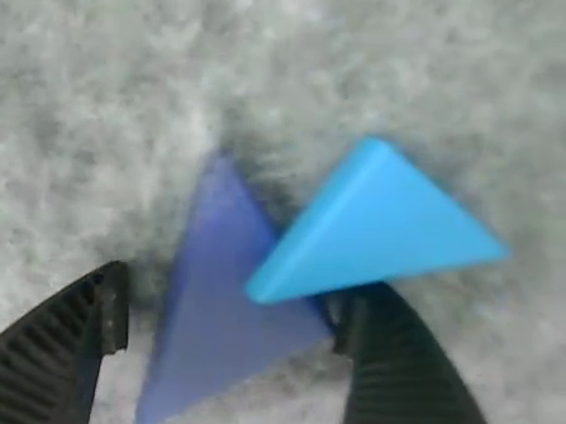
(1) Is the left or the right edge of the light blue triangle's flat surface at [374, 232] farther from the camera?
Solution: right
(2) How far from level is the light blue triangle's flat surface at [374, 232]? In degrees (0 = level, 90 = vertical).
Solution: 4°
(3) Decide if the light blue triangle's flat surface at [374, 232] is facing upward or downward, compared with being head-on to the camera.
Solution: down
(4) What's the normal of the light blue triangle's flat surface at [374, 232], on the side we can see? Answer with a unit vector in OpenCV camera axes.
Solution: x=0.14, y=0.45, z=-0.88
